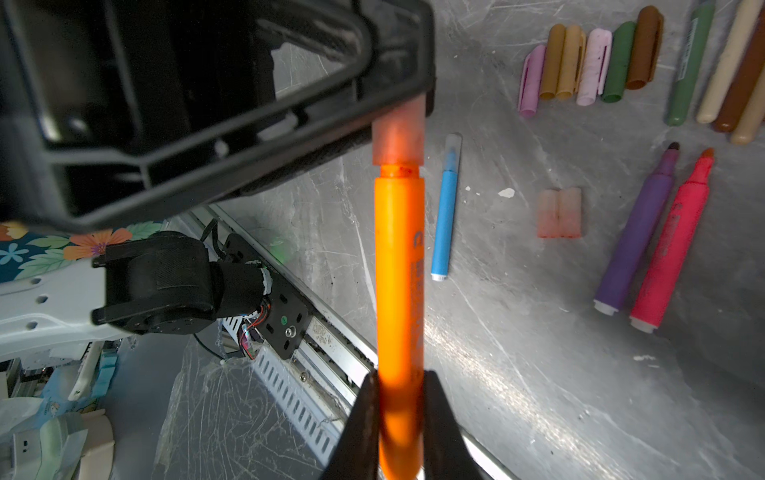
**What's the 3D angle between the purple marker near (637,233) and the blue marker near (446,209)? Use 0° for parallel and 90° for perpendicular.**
18 deg

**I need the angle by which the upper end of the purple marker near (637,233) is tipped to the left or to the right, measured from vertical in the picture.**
right by 23 deg

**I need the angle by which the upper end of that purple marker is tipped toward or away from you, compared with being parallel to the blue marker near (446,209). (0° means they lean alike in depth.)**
away by 3 deg

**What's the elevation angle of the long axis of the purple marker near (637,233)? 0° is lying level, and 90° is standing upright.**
0 deg

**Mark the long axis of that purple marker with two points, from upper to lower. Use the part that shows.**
(676,142) and (603,313)

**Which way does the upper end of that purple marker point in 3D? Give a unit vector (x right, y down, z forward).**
x=0.39, y=-0.92, z=-0.08

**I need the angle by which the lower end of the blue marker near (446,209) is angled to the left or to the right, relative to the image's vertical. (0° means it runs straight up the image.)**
left by 6 deg

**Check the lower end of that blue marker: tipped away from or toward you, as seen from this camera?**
toward

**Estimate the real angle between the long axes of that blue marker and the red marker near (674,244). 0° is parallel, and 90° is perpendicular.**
16 deg

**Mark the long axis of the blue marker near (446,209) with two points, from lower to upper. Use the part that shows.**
(438,281) and (455,133)

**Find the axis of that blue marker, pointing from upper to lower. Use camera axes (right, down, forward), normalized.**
x=-0.14, y=0.99, z=-0.08

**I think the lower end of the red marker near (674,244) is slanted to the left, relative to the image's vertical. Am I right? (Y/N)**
Y

